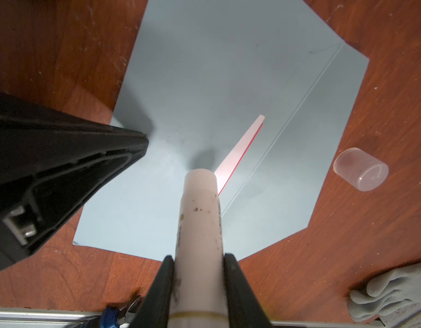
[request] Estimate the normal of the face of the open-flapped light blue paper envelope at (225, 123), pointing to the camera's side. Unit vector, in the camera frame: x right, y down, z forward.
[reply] [0.19, 0.52, -0.83]
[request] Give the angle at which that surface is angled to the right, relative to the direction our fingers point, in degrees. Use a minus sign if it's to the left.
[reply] 7
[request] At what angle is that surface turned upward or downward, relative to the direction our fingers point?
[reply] 4° downward
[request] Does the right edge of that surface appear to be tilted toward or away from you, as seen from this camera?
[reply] away from me
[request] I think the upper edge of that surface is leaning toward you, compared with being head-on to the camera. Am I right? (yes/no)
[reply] yes
